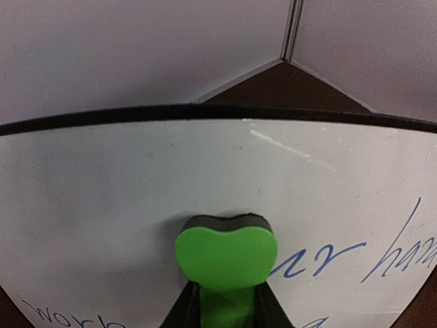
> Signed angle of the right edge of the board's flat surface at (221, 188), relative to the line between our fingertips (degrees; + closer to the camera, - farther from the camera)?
-5
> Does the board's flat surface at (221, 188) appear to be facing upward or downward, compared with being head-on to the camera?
Down.
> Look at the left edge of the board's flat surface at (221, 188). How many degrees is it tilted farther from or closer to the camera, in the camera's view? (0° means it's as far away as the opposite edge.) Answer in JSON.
{"direction": "closer", "degrees": 4}
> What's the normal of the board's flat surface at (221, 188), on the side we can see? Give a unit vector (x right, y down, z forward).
[0.05, 0.34, -0.94]
